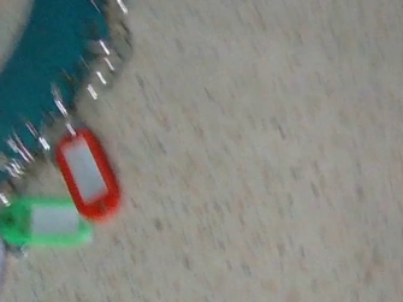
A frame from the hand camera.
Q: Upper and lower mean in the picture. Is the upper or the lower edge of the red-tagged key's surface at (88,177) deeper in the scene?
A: Upper
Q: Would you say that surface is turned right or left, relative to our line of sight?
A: Left
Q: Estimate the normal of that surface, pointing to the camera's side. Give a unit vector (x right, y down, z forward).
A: [-0.47, -0.24, -0.85]
